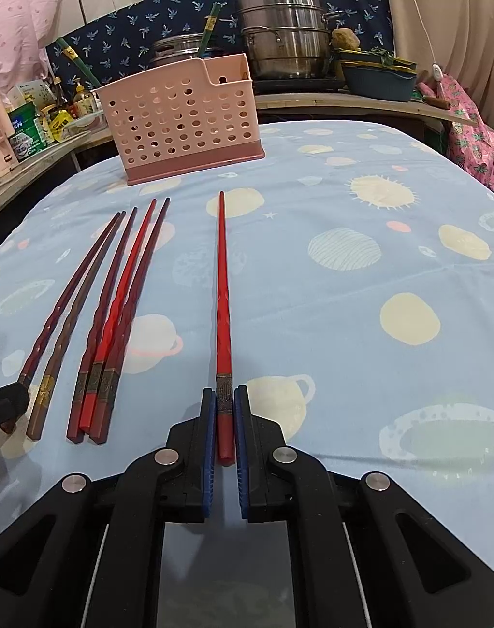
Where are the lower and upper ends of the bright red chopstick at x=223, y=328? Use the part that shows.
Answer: x=226, y=465 and x=221, y=191
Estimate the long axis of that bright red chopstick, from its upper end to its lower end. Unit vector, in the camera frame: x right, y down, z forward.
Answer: x=0.07, y=0.70, z=-0.71
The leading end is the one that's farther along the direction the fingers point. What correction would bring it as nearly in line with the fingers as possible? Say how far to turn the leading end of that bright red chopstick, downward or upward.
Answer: turn it 32 degrees downward
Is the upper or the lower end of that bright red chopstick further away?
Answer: the upper end
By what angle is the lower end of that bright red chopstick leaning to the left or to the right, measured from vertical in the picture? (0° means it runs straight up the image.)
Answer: 1 degree to the right
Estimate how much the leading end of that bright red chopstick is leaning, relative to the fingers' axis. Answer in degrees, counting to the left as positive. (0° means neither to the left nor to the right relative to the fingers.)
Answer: 1
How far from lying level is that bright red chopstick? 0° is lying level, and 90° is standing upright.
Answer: 2 degrees
